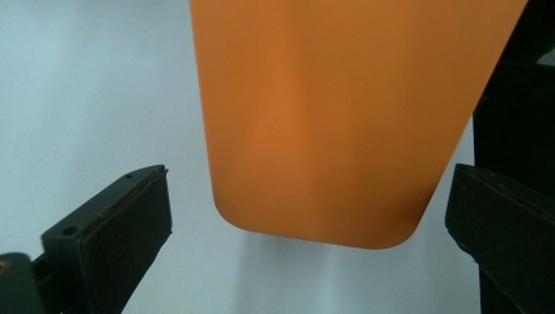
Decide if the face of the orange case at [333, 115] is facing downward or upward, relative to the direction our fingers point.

down

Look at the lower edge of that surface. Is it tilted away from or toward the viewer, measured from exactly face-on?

away

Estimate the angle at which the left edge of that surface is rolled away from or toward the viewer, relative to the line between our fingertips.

9 deg away

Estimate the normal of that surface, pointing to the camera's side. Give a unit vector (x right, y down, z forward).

[-0.16, 0.56, -0.81]

